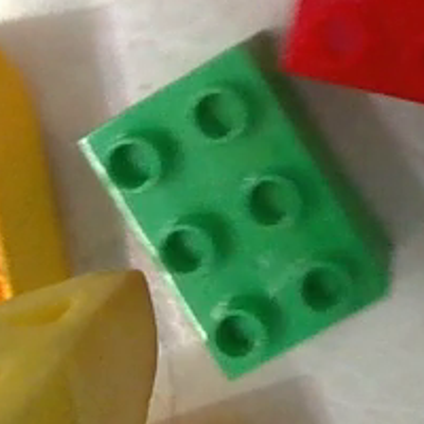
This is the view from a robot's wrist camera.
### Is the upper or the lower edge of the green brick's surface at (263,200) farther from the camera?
The lower edge

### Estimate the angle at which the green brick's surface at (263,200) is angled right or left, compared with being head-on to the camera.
Left by 11°

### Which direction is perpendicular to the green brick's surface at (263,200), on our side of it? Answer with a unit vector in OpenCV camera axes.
x=-0.23, y=0.30, z=-0.93

